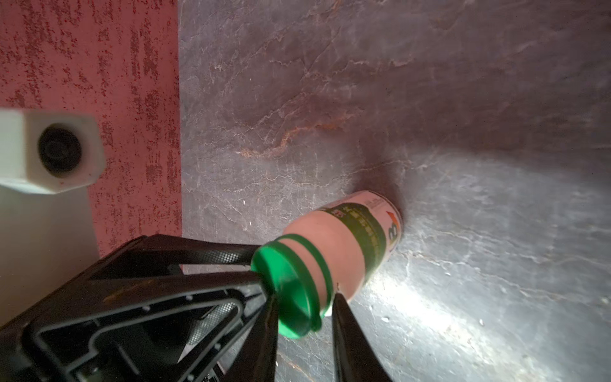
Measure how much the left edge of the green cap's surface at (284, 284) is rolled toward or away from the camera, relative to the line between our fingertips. 40 degrees away from the camera.
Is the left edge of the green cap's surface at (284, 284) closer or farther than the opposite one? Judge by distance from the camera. Farther.
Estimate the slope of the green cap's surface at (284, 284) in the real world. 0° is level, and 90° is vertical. 6 degrees.
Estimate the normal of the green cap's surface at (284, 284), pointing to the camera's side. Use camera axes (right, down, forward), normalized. [-0.62, 0.06, -0.78]
